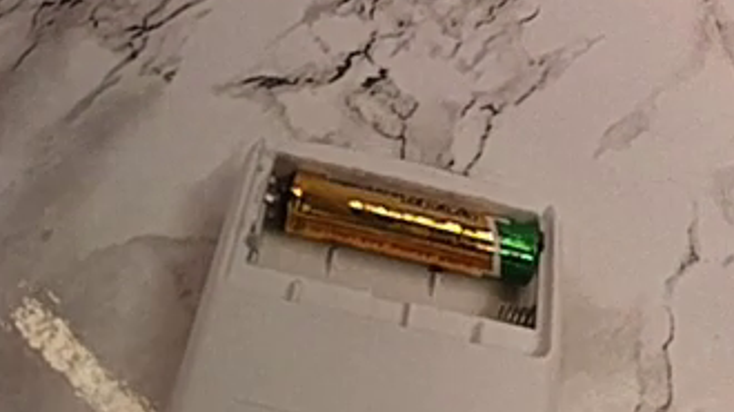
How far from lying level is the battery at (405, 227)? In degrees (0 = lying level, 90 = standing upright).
1 degree
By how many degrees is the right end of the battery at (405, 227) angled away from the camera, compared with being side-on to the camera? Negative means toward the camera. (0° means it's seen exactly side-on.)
7
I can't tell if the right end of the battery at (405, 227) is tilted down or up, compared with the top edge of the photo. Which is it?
down
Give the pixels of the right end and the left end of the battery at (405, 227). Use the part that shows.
(539, 260) and (269, 196)
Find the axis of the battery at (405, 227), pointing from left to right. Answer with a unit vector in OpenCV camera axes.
(0.97, 0.22, 0.06)
